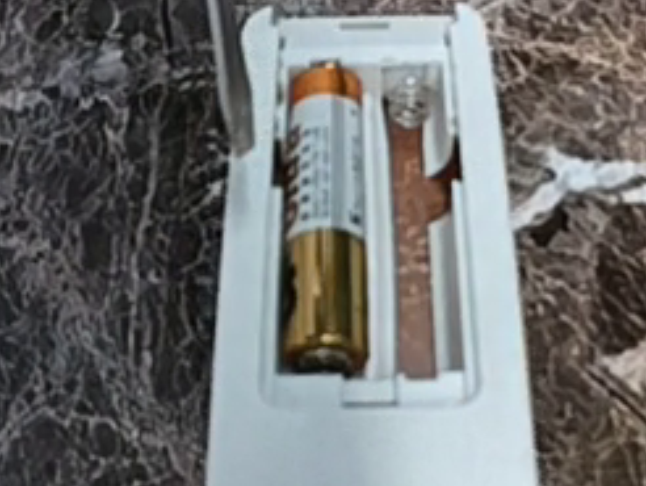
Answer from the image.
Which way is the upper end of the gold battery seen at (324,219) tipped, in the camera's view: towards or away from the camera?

away

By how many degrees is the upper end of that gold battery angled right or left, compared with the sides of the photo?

0°

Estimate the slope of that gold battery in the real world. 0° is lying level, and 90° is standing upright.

14°

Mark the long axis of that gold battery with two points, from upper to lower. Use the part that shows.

(323,64) and (326,374)

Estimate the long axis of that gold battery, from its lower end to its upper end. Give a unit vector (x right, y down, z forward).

[-0.01, -0.85, 0.52]

